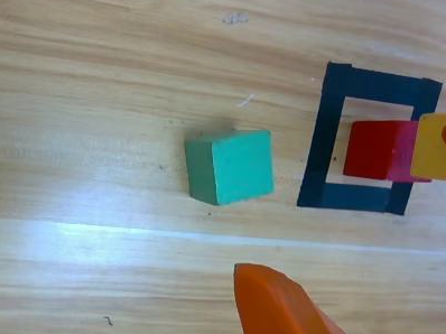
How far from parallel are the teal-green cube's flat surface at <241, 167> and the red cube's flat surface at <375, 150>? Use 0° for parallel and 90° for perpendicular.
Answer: 89°
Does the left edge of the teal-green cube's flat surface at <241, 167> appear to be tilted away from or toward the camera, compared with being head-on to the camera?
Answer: Toward the camera
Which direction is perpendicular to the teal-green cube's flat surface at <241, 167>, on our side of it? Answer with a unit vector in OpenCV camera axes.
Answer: x=0.47, y=0.07, z=-0.88
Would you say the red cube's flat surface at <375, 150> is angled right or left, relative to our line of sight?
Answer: Left
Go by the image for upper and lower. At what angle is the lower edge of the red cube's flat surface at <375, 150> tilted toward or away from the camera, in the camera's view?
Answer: Toward the camera by 7°
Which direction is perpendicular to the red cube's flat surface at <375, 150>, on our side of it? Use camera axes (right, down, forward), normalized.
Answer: x=-0.87, y=-0.06, z=-0.49
